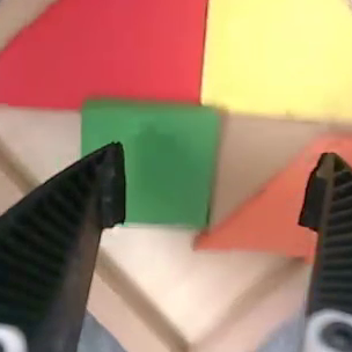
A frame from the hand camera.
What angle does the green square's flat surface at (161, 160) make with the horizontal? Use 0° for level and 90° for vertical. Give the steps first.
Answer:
Normal (right, down, forward): [0.01, 0.31, -0.95]
Up: [0.04, 0.27, -0.96]
Result: 3°.
